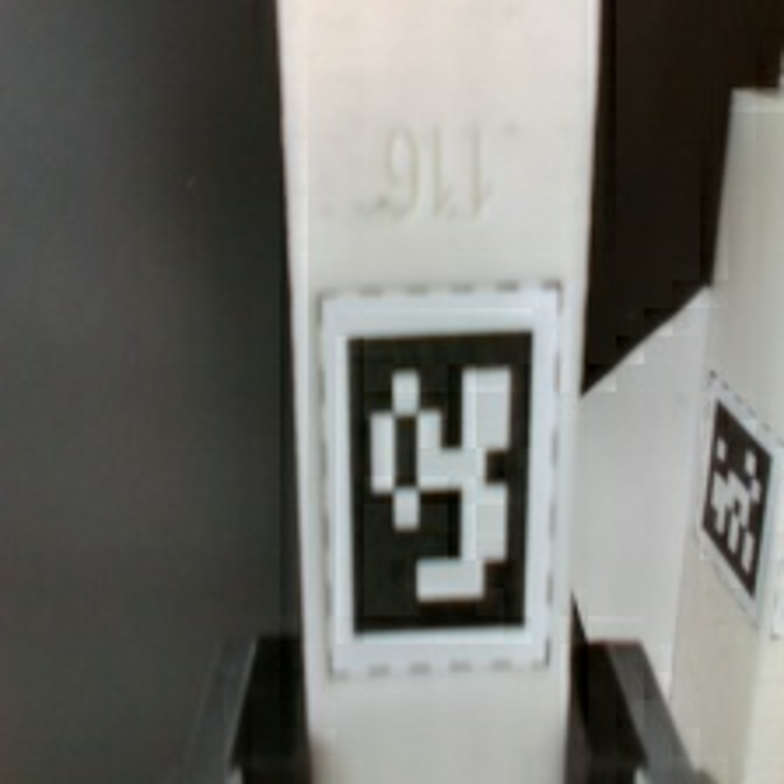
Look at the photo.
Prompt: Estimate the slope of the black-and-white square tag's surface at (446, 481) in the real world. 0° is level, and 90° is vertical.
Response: 5°.

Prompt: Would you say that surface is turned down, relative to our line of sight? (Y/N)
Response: Y

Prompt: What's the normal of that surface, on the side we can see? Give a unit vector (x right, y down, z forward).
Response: (0.01, 0.28, -0.96)

